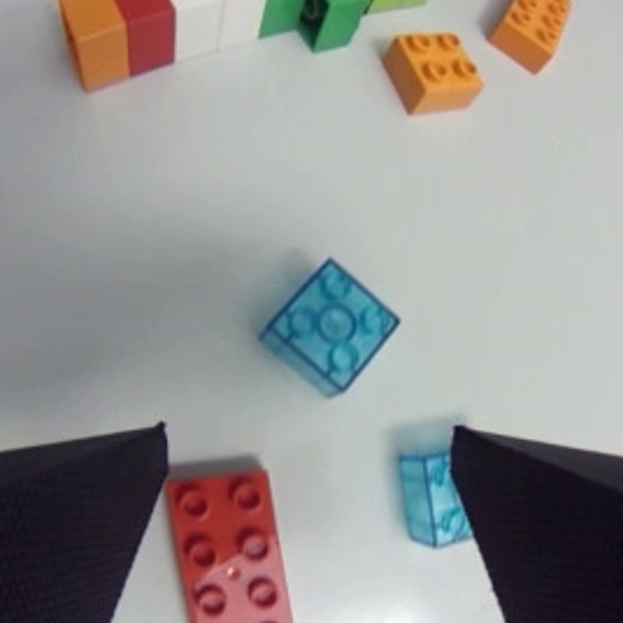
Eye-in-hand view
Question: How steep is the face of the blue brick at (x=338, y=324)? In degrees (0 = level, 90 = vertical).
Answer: 2°

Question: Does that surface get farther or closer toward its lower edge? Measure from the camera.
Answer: closer

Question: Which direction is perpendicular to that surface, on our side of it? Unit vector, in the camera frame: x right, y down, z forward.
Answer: (0.19, -0.24, -0.95)

